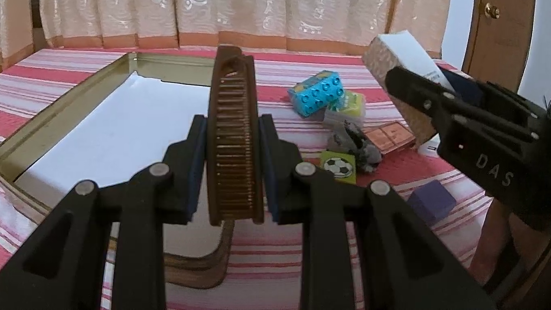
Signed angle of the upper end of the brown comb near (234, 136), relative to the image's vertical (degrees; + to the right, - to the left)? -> -1
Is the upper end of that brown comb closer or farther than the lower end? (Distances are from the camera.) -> farther
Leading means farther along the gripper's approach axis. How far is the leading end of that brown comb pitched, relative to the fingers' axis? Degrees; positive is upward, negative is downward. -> 34
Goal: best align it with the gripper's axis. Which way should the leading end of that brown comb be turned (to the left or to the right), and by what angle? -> turn it 1° to the right
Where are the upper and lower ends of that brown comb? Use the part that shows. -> (232, 45) and (237, 225)
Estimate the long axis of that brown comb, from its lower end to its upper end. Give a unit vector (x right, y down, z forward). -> x=-0.10, y=-0.94, z=0.31
